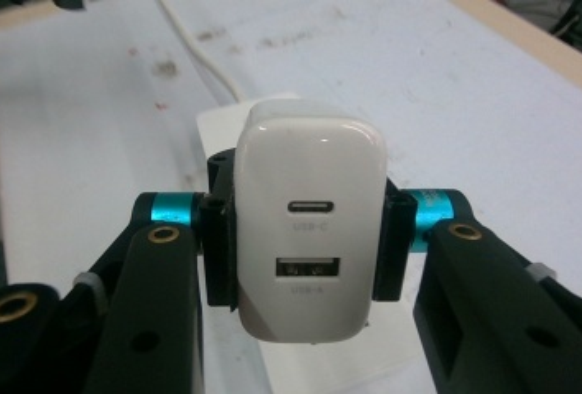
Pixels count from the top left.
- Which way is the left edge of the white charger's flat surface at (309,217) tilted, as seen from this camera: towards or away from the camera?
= towards
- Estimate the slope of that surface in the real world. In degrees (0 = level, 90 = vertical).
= 51°
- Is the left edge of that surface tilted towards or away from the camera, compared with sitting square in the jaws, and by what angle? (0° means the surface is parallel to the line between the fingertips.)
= towards by 1°
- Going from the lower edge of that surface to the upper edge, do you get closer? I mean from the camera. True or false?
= true
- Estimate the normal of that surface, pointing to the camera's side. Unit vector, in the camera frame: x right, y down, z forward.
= [0.09, 0.29, -0.95]
